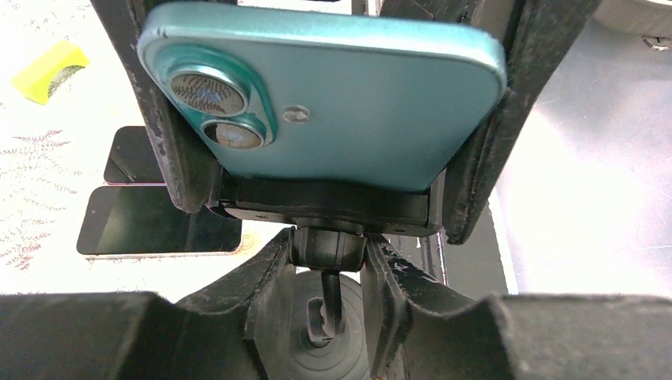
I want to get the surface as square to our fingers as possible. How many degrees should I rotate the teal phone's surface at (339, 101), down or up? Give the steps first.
Normal (right, down, forward): x=-0.08, y=0.92, z=-0.39
Fingers: x=0.00, y=-0.76, z=0.65
Result: turn it 17° up
